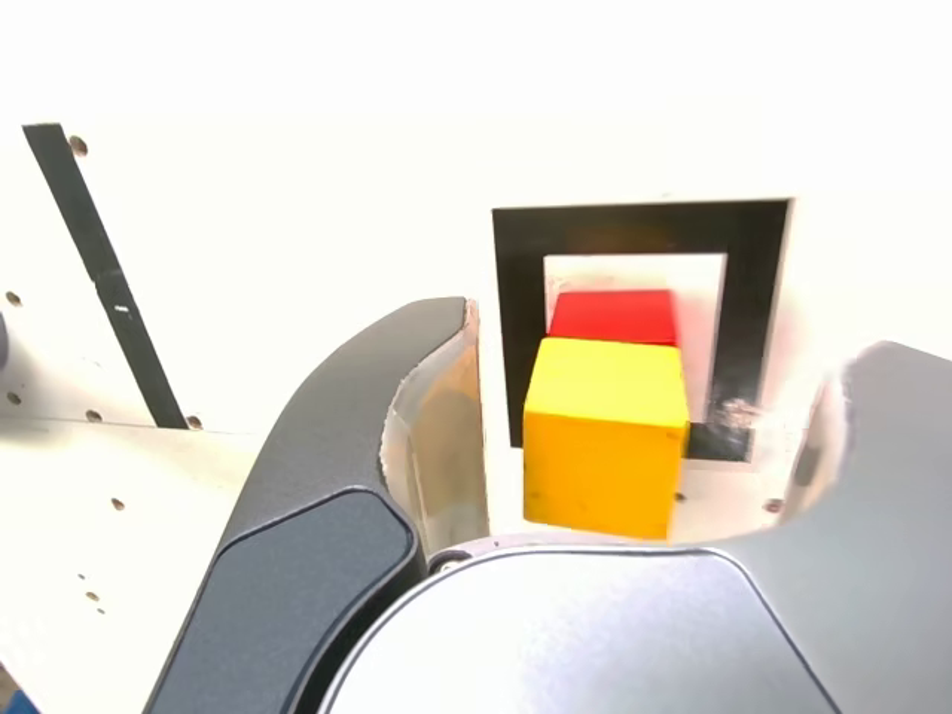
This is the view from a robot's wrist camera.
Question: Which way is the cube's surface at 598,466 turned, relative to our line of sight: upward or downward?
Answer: downward

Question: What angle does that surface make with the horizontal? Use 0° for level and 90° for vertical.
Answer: 2°

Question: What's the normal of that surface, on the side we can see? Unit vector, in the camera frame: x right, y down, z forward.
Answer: x=-0.23, y=0.47, z=-0.85

